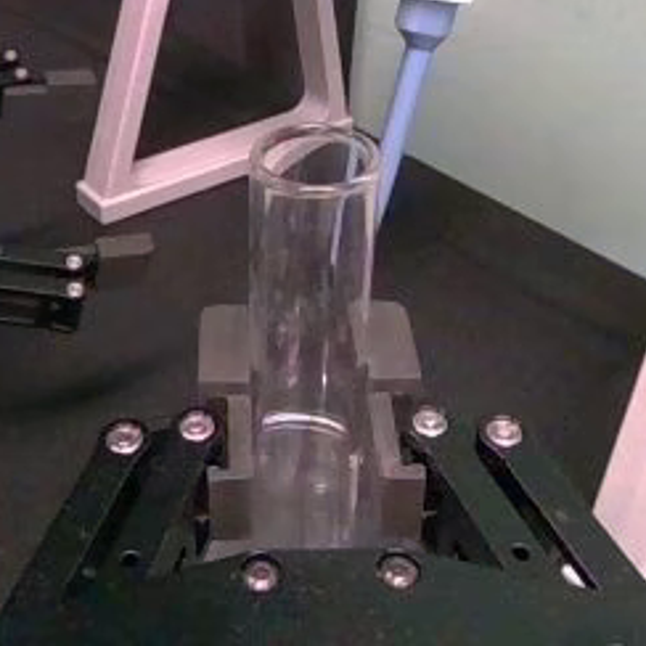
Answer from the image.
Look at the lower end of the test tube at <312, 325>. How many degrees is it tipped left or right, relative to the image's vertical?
right by 3 deg
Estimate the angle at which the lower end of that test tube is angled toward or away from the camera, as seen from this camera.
away by 30 deg
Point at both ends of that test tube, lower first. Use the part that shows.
<324, 546> and <301, 125>
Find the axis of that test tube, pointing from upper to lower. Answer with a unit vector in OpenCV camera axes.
[0.04, 0.87, 0.48]
